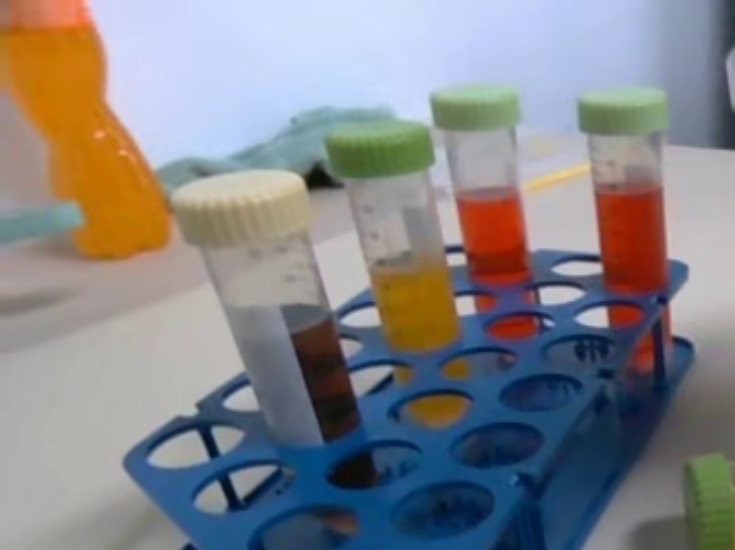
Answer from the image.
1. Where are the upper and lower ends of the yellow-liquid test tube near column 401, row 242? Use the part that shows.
column 370, row 121 and column 430, row 352
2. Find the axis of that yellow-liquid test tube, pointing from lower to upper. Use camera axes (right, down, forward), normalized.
x=-0.22, y=-0.91, z=-0.35
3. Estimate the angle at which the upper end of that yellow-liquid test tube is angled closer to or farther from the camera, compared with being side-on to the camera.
20 deg closer to the camera
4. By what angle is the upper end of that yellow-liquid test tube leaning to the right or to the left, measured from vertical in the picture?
14 deg to the left
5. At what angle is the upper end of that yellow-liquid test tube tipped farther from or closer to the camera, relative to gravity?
4 deg closer to the camera
